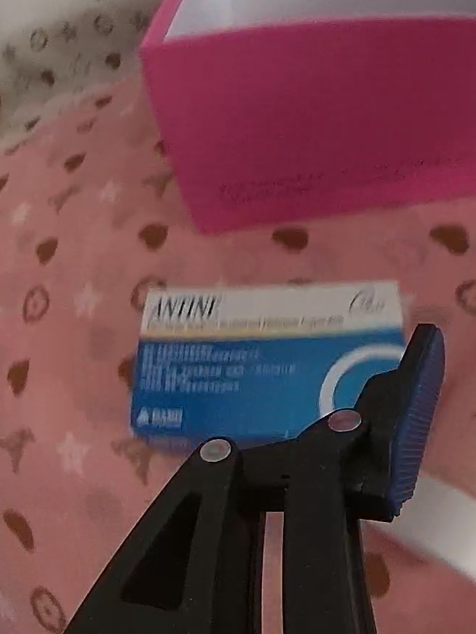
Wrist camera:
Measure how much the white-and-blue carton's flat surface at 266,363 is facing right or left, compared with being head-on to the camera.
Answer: 14° left
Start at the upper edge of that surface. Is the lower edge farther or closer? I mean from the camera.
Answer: Closer
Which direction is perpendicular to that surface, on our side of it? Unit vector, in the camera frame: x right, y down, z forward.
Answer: [-0.26, -0.50, -0.83]
